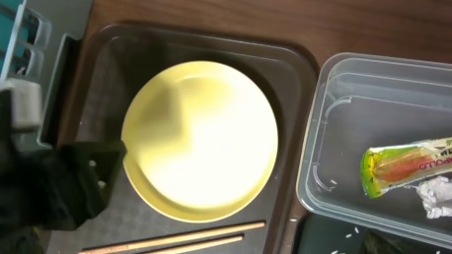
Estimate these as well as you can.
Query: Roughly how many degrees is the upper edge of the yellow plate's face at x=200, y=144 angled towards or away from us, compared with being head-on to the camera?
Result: 4° away from us
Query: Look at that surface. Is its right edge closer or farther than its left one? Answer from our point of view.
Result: closer
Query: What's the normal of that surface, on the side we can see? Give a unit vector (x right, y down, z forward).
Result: [-0.19, -0.11, -0.98]
